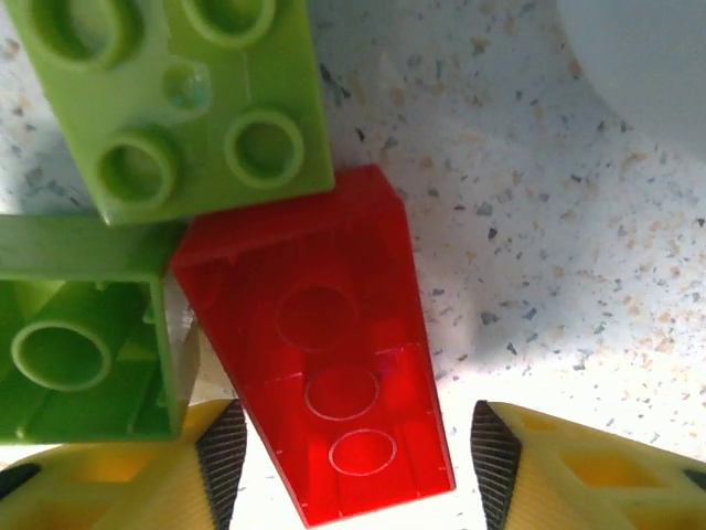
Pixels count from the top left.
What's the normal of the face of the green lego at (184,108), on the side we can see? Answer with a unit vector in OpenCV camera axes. [0.12, 0.44, -0.89]
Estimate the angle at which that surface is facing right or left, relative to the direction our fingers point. right by 8°
